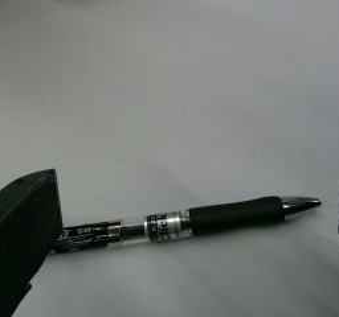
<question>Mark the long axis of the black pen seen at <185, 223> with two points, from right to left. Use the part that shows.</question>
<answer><319, 201> and <53, 243></answer>
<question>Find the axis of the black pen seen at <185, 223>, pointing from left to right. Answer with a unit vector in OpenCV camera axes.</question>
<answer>x=0.98, y=-0.17, z=-0.10</answer>
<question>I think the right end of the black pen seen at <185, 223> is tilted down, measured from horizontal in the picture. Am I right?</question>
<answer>no</answer>
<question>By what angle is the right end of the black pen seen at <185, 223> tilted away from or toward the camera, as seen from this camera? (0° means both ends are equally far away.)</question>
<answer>5 deg toward the camera</answer>
